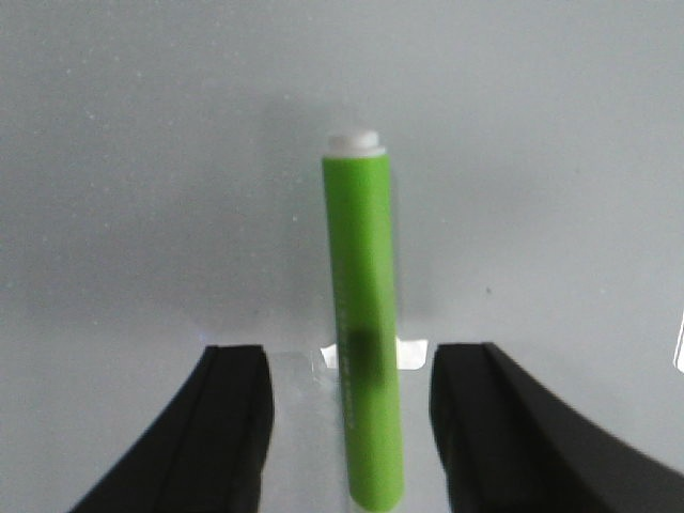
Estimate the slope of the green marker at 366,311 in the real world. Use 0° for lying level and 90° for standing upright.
4°

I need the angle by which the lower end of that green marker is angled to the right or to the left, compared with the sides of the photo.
Right by 2°

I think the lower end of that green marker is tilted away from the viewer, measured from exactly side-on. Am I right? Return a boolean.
True

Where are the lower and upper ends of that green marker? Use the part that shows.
374,511 and 359,131

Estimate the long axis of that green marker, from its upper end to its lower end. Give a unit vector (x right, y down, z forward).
x=0.05, y=0.95, z=0.32

